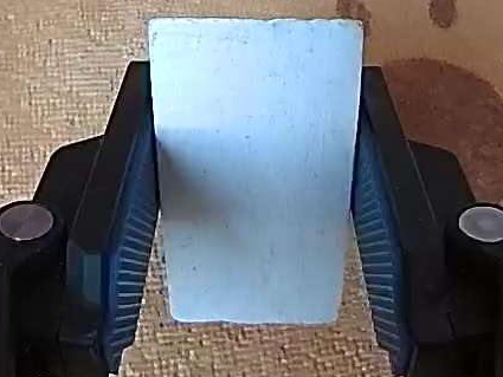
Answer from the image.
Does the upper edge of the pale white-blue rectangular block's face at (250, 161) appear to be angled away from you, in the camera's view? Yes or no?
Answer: No.
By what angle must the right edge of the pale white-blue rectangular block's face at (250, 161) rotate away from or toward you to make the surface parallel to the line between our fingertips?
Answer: 0°.
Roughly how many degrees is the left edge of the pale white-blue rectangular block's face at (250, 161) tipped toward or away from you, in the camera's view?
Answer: 0°.
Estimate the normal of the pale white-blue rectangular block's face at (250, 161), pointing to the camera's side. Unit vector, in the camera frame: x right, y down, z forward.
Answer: (0.01, 0.58, -0.81)
